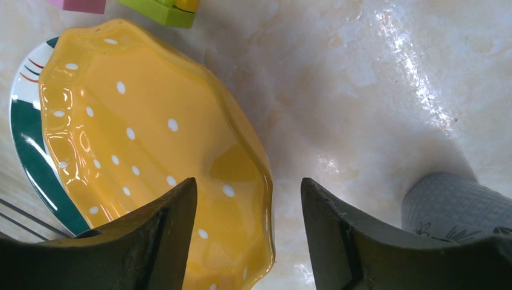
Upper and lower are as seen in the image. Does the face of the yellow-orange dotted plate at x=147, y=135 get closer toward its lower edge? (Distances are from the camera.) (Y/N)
N
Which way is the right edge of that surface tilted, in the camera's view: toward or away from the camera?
toward the camera
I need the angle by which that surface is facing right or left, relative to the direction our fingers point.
left by 26°
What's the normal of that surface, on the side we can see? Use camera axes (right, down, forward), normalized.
(-0.38, 0.29, -0.88)
